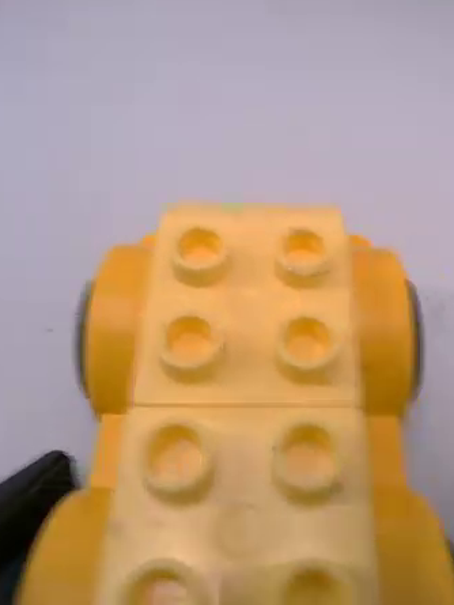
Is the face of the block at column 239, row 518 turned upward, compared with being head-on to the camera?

yes

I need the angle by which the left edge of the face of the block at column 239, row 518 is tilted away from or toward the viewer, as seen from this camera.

away from the viewer by 4 degrees

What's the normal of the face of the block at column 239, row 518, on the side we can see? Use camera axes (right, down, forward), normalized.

x=-0.08, y=-0.52, z=-0.85

